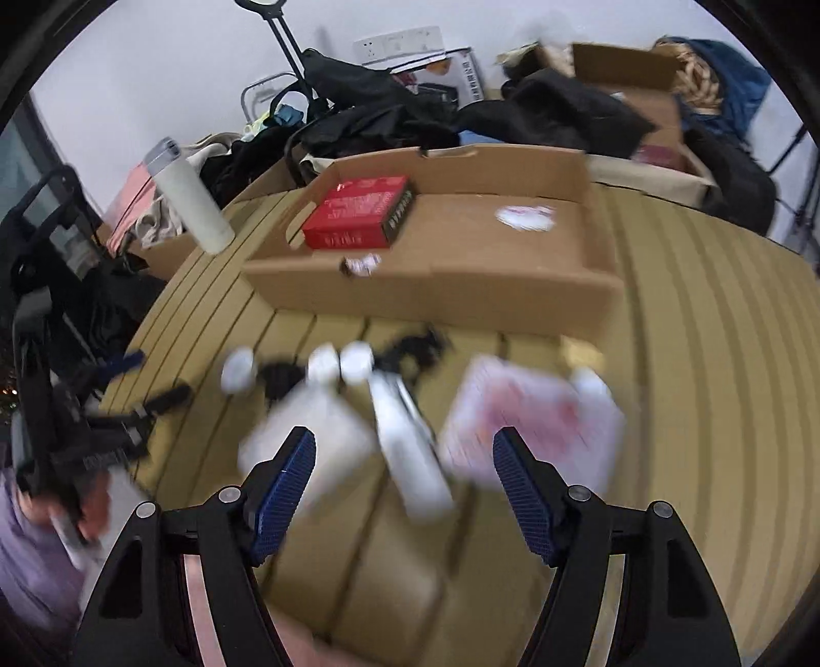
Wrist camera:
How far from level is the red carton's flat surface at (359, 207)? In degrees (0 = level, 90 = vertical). 1°
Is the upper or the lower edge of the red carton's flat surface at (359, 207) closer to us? the lower edge
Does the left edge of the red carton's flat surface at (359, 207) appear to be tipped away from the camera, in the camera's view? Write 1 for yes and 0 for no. 1
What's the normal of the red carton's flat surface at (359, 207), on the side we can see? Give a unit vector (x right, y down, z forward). [-0.23, -0.55, -0.80]
